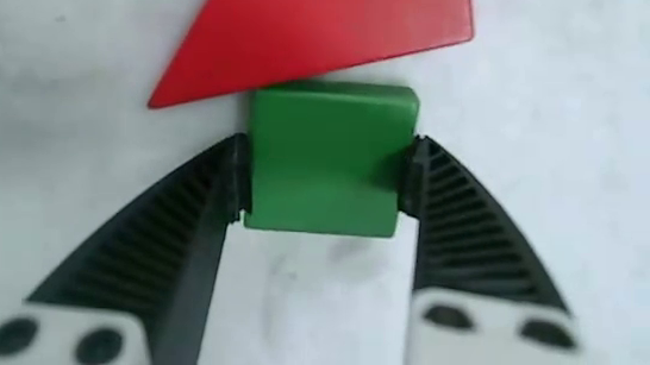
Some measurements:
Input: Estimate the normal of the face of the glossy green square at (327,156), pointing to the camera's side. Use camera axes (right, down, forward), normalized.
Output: x=0.03, y=0.54, z=-0.84
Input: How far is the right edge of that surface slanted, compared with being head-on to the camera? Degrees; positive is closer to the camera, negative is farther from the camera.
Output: -2
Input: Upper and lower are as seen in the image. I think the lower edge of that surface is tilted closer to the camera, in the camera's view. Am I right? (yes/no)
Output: no
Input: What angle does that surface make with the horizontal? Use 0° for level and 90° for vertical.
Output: 2 degrees
